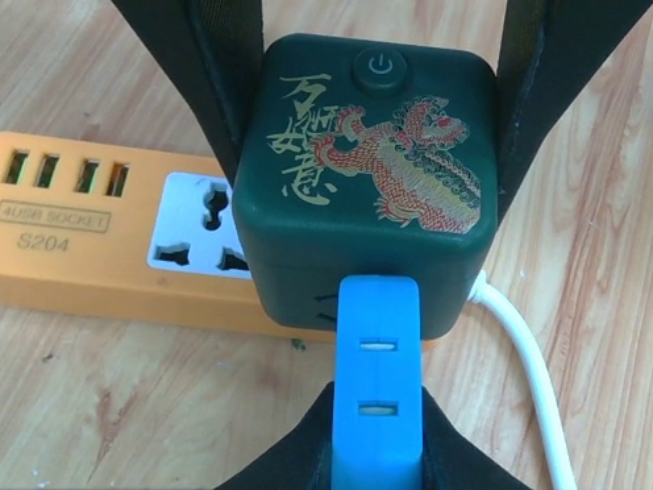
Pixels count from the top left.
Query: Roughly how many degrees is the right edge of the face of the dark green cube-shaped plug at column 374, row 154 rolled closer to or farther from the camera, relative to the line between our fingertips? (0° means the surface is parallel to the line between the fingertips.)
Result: Farther by 3 deg
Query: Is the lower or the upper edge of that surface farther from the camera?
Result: Upper
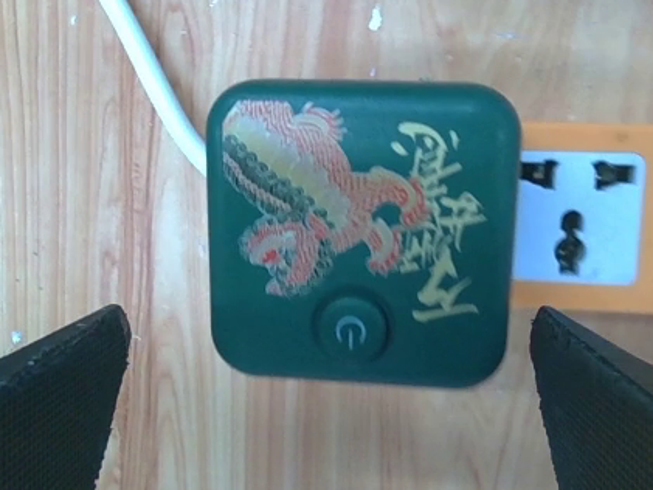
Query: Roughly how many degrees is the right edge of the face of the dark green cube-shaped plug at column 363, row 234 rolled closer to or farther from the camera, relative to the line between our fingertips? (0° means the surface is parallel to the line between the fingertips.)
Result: Closer by 7 deg
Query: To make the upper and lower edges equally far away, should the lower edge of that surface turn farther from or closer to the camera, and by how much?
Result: Turn it closer to the camera by 11 deg
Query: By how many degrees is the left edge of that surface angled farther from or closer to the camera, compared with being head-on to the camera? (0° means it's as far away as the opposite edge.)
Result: Farther by 6 deg
